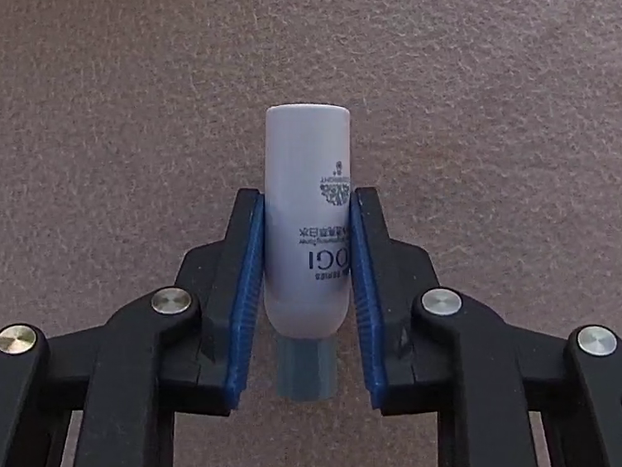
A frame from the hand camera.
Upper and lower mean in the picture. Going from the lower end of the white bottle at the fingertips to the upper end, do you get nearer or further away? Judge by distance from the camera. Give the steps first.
Ends: upper x=305, y=103; lower x=310, y=401
Axis, lower to upper (right, down, forward): (-0.01, -0.98, -0.21)
Result: Nearer.
